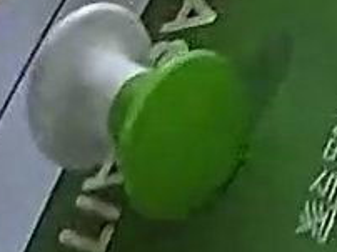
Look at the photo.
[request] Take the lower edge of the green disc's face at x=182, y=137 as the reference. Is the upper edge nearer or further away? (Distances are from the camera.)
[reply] nearer
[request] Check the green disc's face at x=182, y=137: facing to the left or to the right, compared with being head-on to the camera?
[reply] right
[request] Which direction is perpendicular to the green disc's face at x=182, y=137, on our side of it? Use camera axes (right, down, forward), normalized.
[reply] x=0.63, y=0.37, z=-0.68
